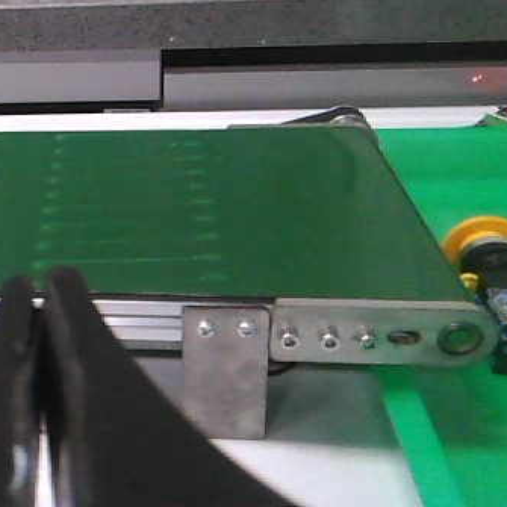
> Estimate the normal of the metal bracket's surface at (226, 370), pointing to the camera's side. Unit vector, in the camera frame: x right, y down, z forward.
(0.07, 0.58, -0.81)
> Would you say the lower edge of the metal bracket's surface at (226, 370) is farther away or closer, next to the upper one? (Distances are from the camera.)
Farther away.
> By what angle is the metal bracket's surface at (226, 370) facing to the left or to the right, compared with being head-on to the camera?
2 degrees to the right.
